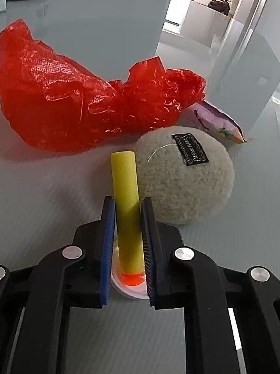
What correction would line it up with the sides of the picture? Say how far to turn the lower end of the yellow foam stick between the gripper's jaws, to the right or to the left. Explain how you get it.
Ends: lower (132, 281); upper (123, 151)
Result: Turn it left by 4°
